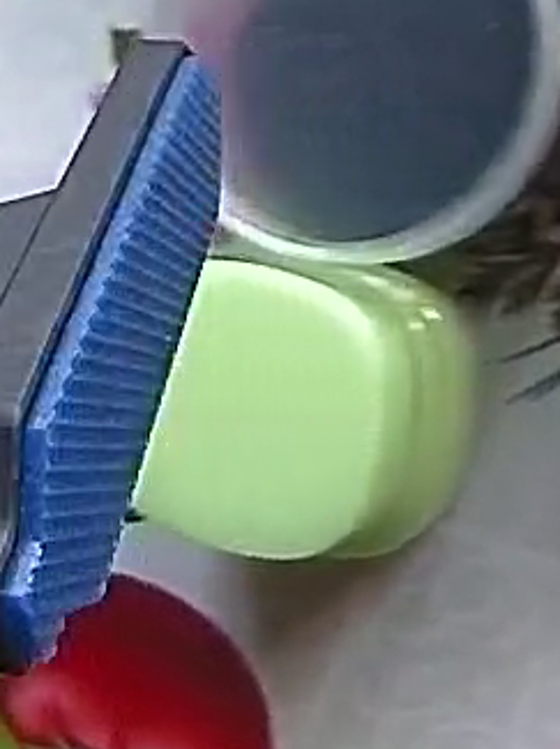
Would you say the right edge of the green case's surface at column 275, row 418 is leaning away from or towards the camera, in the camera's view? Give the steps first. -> Normal (right, down, forward): x=-0.36, y=0.05, z=-0.93
Result: towards
